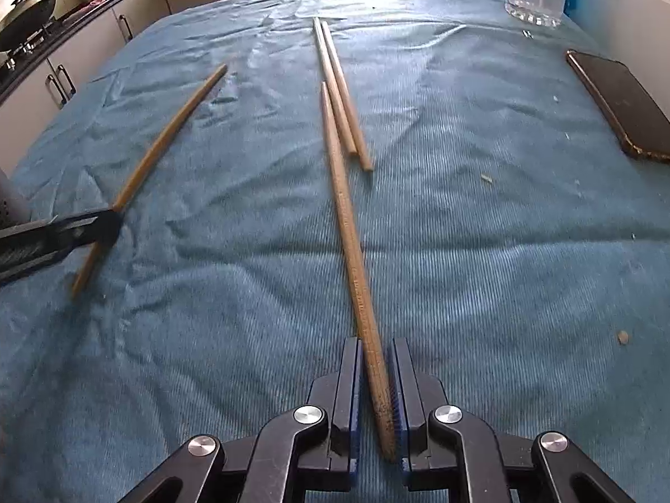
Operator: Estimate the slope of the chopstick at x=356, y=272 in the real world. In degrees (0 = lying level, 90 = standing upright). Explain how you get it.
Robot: Ends: lower x=394, y=459; upper x=321, y=83
Axis, upper to lower (right, down, forward): [0.13, 0.81, -0.57]
Up: [-0.12, -0.53, -0.84]
Result: 2°
